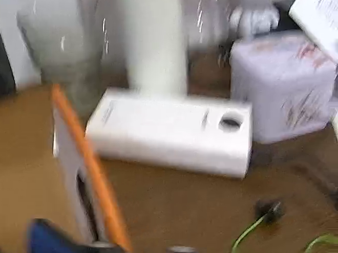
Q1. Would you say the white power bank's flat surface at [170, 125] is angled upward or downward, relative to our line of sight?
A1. Upward.

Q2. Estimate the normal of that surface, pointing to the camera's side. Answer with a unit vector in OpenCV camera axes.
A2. [-0.03, -0.76, -0.64]

